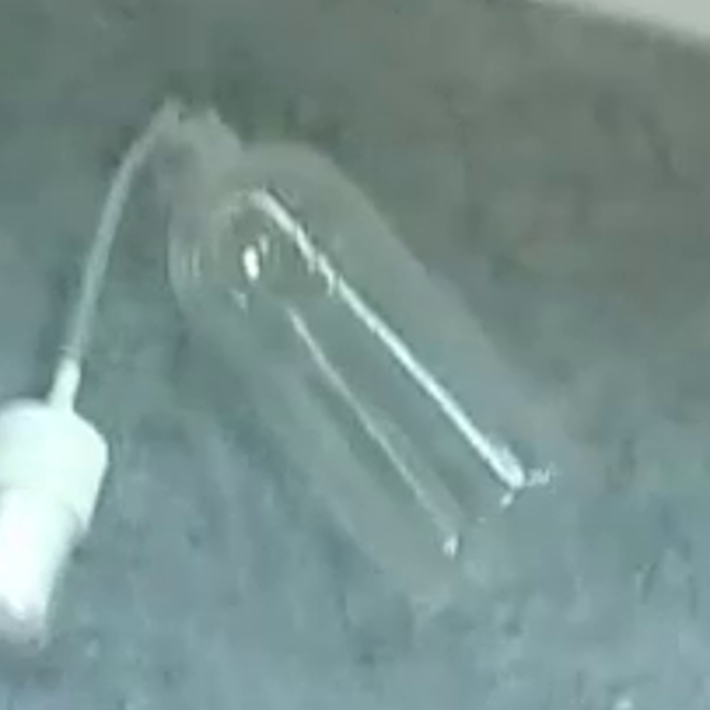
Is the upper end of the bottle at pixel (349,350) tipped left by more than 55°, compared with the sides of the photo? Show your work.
Ends: upper (175,120); lower (513,566)
Result: No.

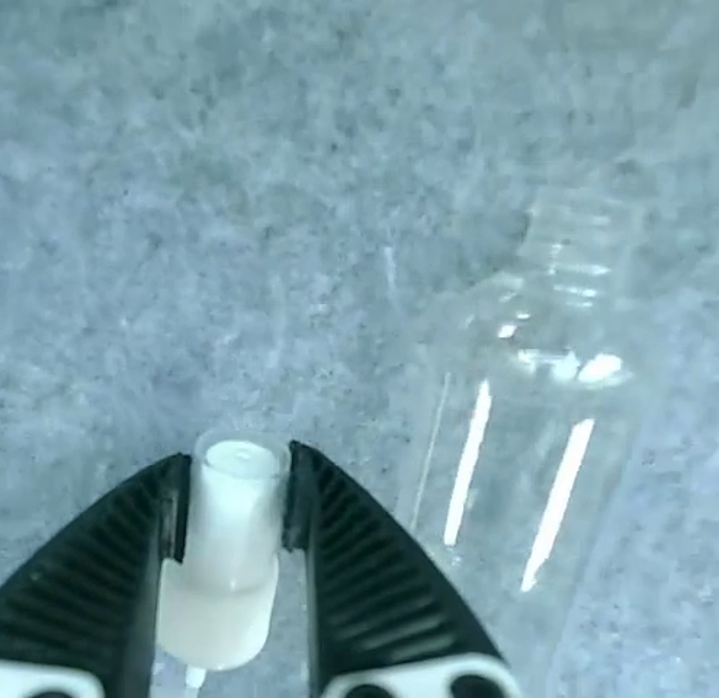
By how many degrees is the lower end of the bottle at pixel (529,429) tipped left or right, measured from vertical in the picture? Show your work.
Ends: lower (475,674); upper (582,189)
Result: 13° left.

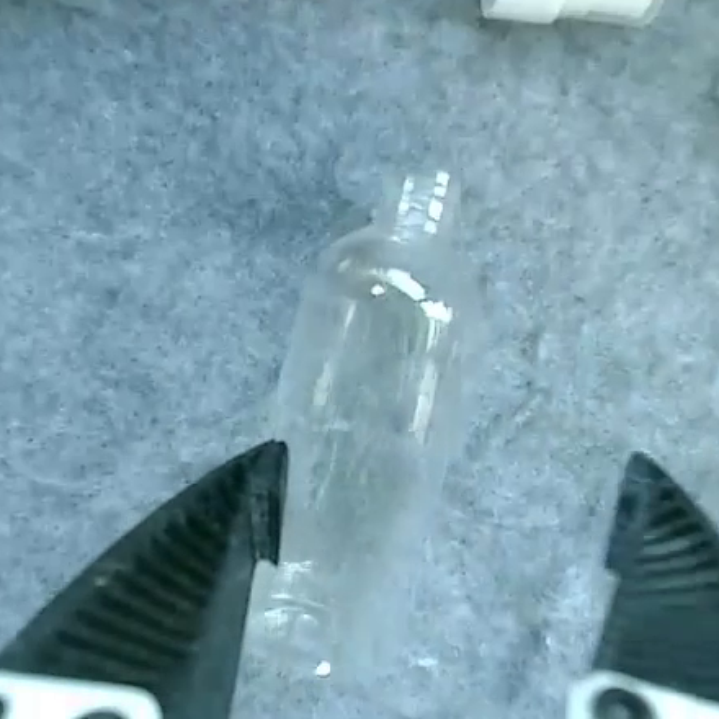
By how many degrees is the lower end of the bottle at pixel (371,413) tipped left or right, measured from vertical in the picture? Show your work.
Ends: lower (329,681); upper (410,166)
Result: 9° left.

